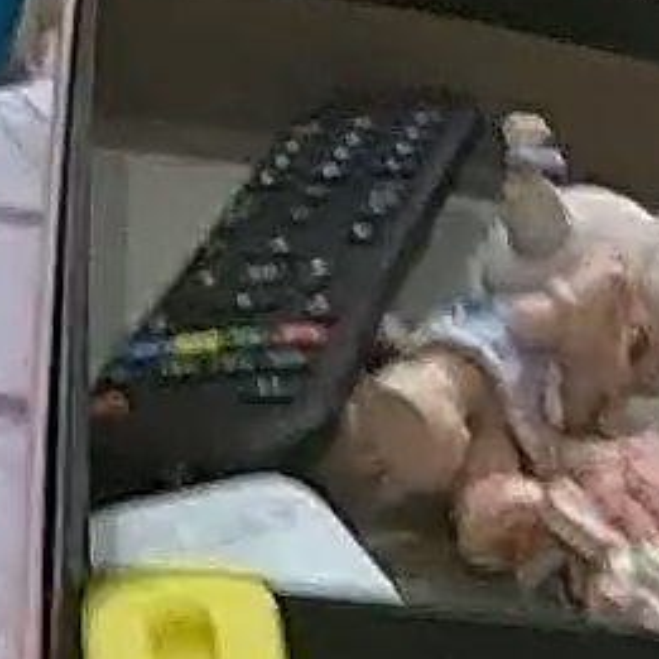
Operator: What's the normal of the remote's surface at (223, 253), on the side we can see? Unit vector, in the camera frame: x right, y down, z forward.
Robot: [-0.20, -0.87, -0.46]
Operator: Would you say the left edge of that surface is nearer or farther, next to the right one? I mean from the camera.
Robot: farther
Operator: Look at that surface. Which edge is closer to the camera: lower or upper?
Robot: lower
